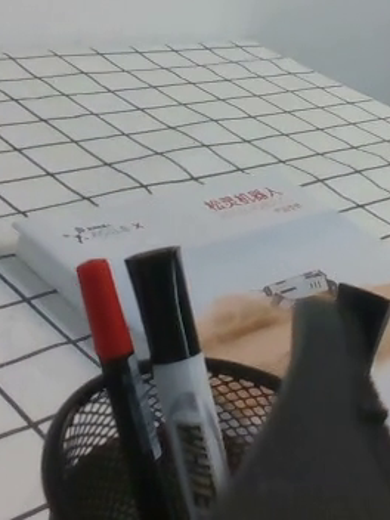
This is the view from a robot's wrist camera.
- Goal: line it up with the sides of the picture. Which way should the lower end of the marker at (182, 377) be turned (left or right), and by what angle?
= Turn it left by 13°.
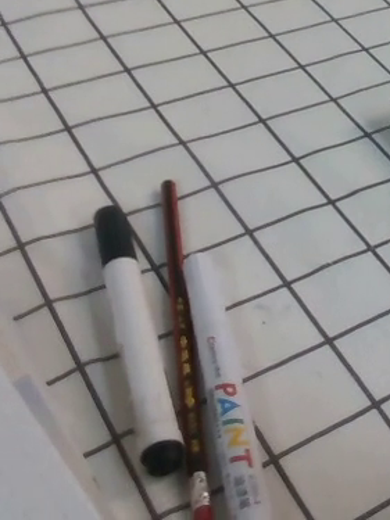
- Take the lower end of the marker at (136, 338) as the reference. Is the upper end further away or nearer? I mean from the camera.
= Further away.
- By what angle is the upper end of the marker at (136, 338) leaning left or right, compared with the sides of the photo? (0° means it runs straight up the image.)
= Left by 13°.
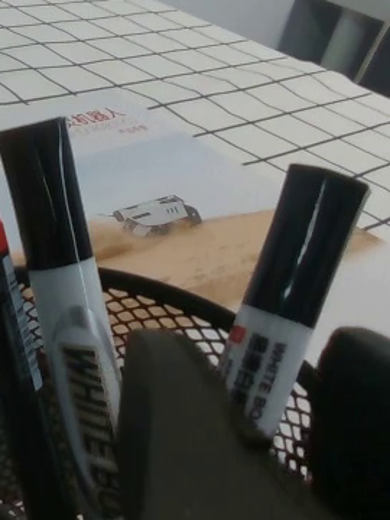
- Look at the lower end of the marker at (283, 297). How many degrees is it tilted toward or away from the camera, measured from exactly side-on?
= Away by 2°.
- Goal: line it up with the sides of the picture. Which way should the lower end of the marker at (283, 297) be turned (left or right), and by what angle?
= Turn it right by 21°.
